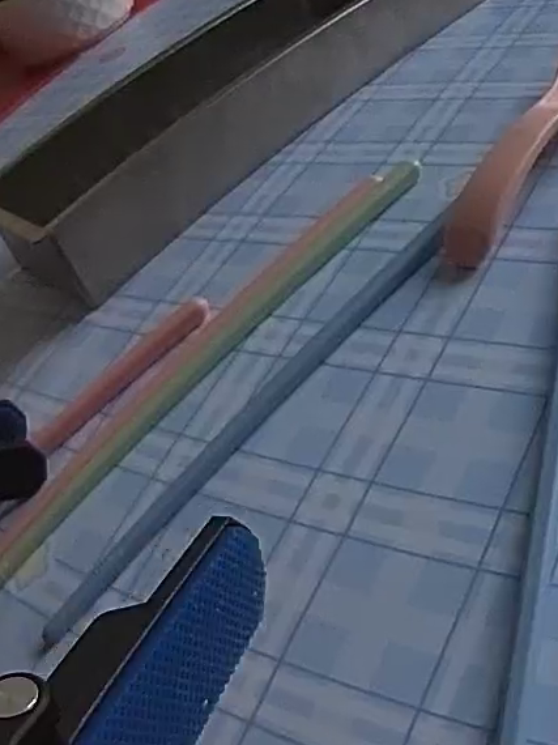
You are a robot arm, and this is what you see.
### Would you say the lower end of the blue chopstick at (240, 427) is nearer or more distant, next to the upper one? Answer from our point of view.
Nearer

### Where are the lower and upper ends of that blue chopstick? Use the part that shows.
(42, 644) and (452, 217)

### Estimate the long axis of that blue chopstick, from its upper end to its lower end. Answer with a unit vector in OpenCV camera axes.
(-0.69, 0.67, -0.27)

